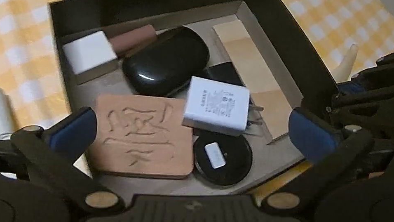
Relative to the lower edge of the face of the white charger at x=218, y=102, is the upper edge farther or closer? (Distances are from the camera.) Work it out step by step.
Normal (right, down, forward): x=0.18, y=-0.33, z=-0.93
Result: Farther.
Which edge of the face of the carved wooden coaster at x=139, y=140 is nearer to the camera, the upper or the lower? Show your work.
Normal (right, down, forward): x=0.27, y=-0.38, z=-0.88
Result: The lower edge.
